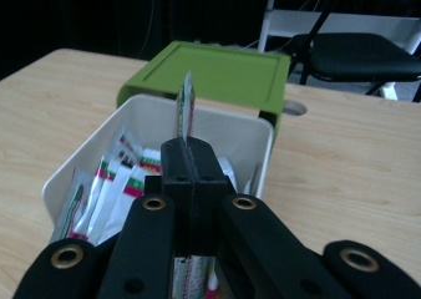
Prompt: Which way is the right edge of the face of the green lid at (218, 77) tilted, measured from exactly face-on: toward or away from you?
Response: Away.

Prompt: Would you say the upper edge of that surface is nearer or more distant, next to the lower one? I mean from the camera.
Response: More distant.

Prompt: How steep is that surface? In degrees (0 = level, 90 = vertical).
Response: 2 deg.

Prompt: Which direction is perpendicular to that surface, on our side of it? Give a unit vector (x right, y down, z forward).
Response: (0.09, -0.77, -0.63)

